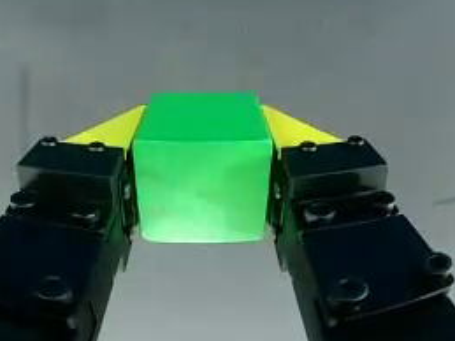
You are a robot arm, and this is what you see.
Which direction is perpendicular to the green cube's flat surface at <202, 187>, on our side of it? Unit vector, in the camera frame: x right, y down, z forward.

[0.05, 0.54, -0.84]

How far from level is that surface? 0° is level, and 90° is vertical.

2°.

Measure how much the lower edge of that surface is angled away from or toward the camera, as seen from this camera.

35° away.

